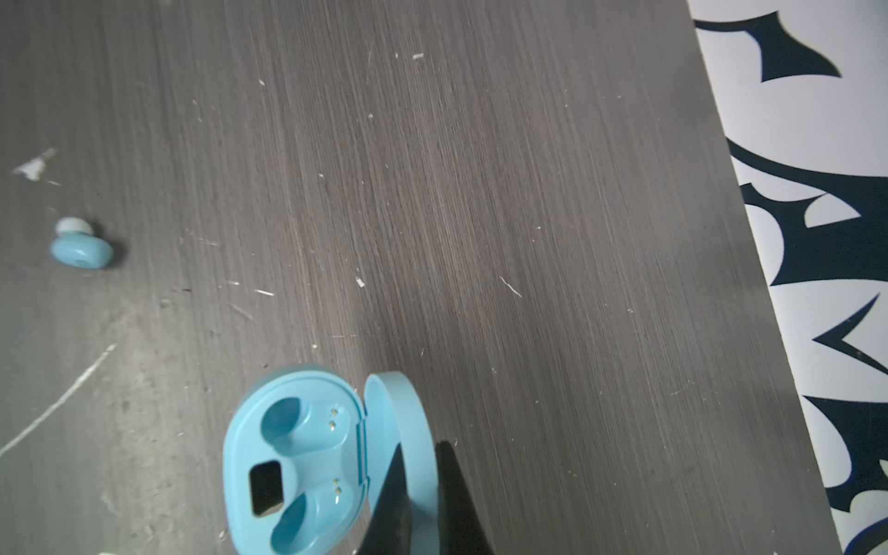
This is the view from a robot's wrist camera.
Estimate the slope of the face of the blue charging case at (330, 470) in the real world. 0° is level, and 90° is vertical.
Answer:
10 degrees
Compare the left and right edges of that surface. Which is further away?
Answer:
right
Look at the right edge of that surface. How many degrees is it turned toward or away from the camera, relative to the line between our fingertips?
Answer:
26 degrees away
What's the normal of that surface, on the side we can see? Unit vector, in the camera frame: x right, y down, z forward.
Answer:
[0.48, -0.04, -0.88]
